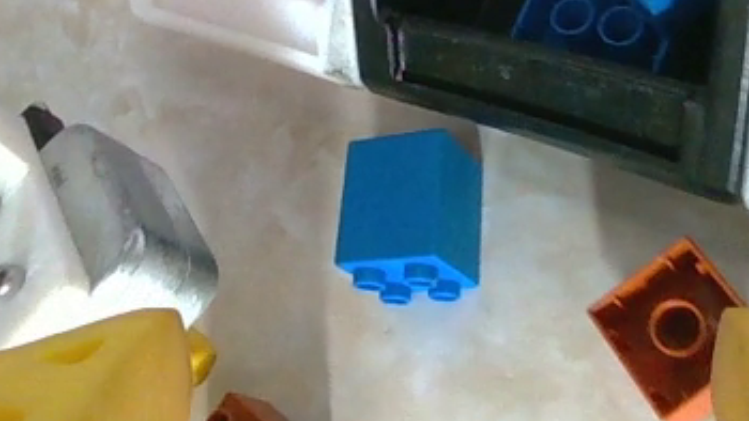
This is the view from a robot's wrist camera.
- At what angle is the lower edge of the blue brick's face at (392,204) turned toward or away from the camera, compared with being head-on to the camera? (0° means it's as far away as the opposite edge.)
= 23 degrees toward.
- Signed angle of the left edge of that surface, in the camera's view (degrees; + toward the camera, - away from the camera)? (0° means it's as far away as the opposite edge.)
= -30
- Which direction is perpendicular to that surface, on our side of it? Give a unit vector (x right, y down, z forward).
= x=-0.48, y=-0.35, z=-0.81
